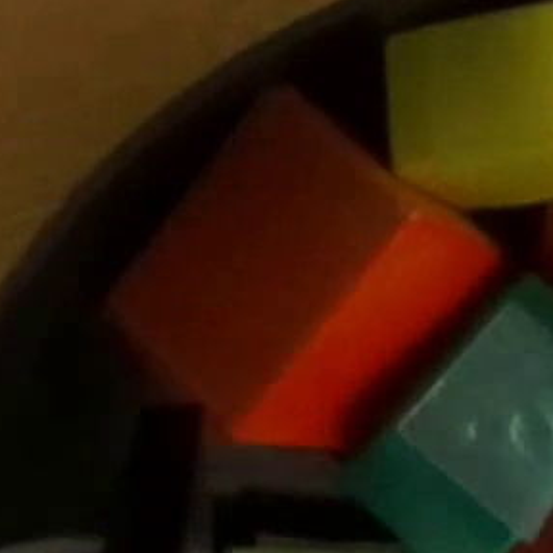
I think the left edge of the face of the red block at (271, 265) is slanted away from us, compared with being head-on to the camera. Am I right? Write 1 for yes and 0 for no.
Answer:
1
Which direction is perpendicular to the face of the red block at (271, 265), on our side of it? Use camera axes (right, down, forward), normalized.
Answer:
[-0.40, -0.11, -0.91]
